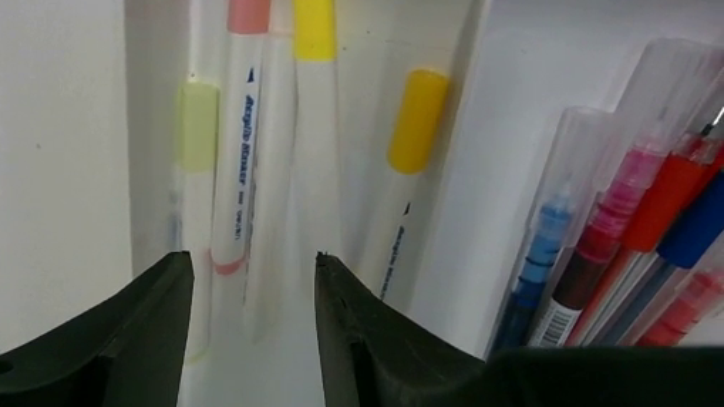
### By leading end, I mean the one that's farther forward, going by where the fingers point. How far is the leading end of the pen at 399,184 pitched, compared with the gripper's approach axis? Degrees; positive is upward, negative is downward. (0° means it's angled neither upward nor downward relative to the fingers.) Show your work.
Ends: upper 431,71; lower 367,294
Axis, lower to upper (right, down, forward): x=0.22, y=-0.86, z=-0.46
Fingers: x=-0.11, y=-0.77, z=0.63
Result: 69

